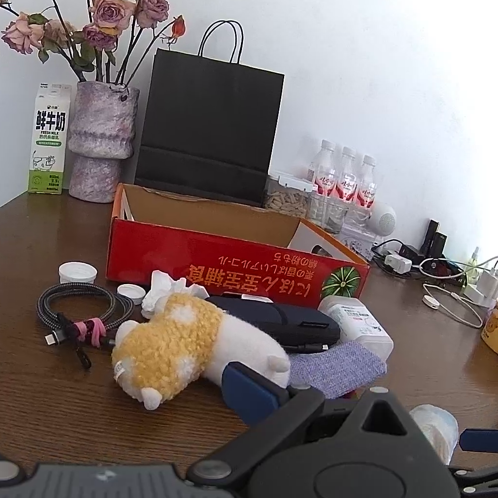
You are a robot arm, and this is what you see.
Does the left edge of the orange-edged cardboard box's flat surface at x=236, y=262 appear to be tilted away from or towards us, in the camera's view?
towards us

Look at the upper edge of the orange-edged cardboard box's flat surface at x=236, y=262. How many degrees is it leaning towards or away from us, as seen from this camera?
25° towards us

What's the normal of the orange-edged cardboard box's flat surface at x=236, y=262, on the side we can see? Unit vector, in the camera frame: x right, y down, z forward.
x=0.28, y=0.38, z=-0.88

